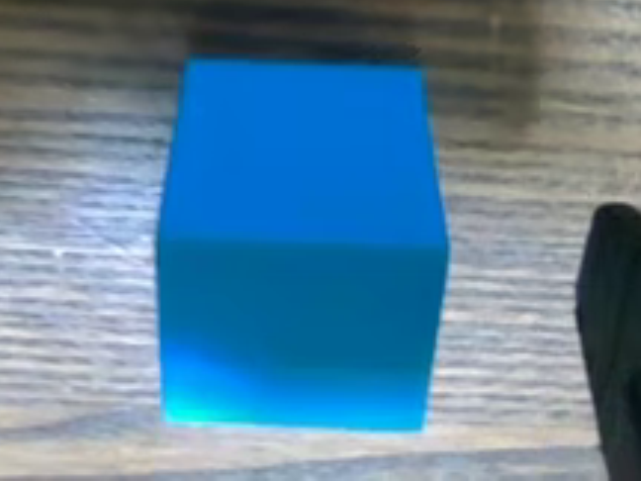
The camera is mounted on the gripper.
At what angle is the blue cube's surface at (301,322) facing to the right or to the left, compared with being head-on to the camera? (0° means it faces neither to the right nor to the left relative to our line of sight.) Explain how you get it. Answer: Normal (right, down, forward): [0.02, 0.68, -0.73]
Result: 1 deg right
